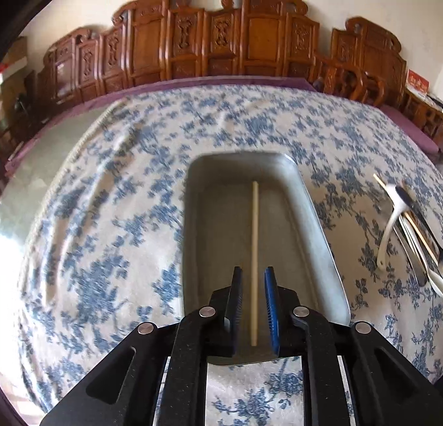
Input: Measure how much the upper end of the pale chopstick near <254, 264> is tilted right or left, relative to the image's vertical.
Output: 1 degree right.
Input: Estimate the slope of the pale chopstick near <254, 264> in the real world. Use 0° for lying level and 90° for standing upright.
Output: 1 degree.
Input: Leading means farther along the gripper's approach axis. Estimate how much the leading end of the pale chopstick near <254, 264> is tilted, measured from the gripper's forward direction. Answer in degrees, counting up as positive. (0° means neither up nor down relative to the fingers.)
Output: 41
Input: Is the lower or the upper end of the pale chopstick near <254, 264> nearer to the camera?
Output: Lower.
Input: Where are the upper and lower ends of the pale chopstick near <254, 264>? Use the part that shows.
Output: <255, 181> and <253, 346>
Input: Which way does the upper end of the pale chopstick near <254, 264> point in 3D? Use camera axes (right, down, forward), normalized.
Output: [0.11, -0.80, 0.59]
